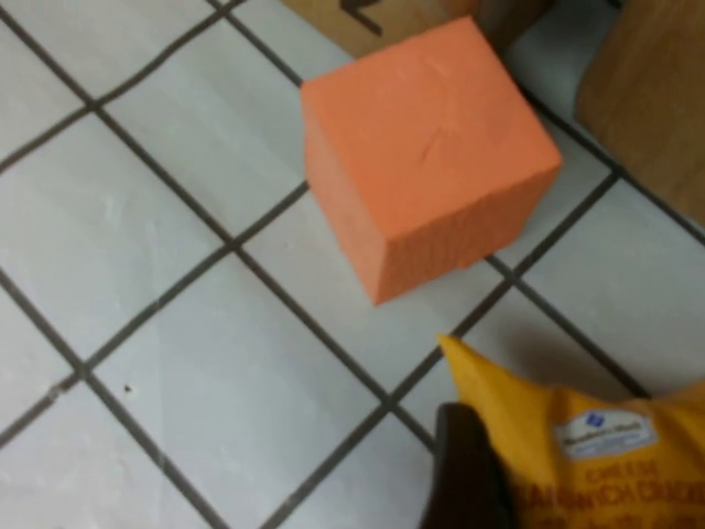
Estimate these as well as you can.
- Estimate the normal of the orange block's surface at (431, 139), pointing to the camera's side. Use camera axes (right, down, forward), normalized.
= x=0.03, y=-0.33, z=-0.94
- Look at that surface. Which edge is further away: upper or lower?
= the upper edge
